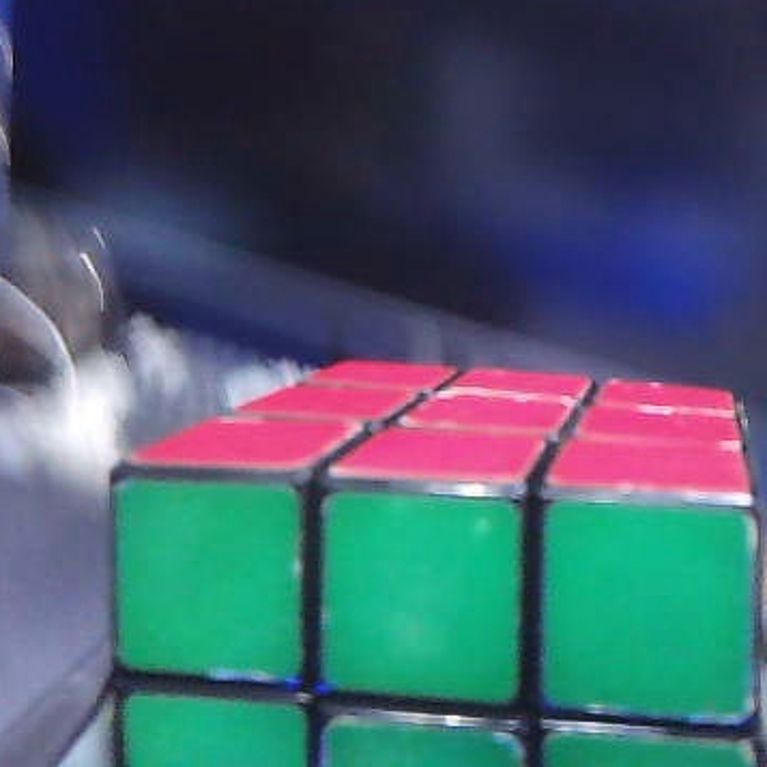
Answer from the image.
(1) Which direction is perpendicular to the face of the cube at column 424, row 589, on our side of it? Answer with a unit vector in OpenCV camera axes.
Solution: [-0.28, 0.24, -0.93]
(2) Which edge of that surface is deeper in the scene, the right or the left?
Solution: the left edge
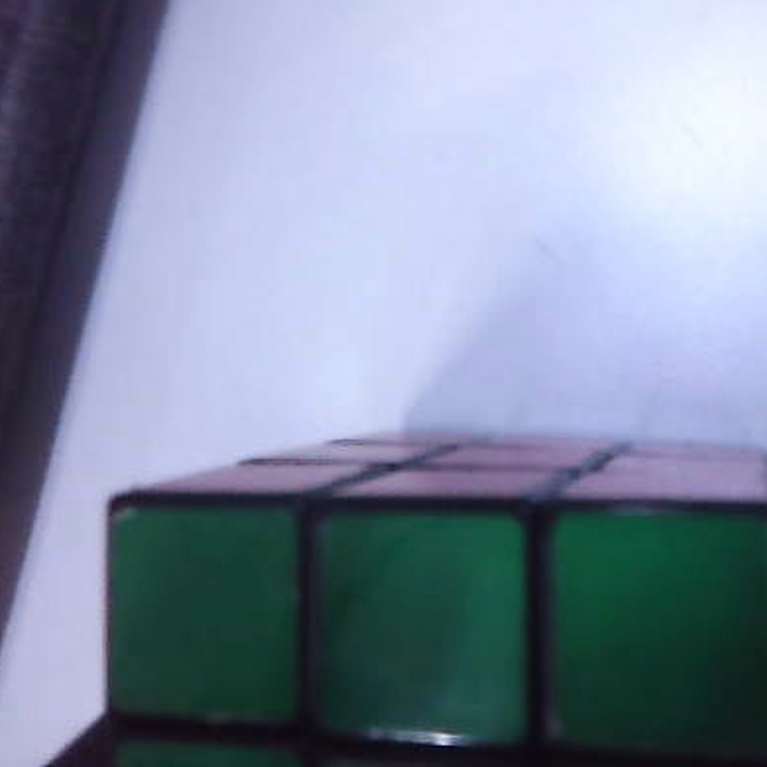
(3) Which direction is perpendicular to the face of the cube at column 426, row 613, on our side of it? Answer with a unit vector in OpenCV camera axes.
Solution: [-0.36, 0.07, -0.93]
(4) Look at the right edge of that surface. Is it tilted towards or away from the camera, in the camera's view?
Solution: towards the camera
